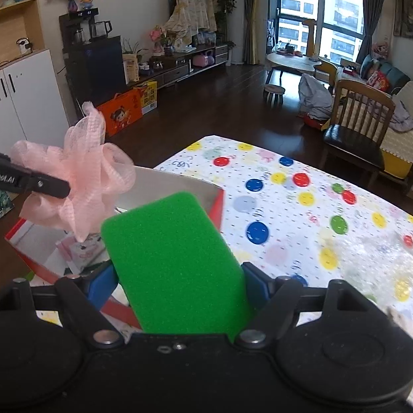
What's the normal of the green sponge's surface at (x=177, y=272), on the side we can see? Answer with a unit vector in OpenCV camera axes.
(0.09, -0.61, -0.79)
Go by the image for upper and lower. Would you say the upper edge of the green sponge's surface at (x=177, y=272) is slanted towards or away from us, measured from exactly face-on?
away
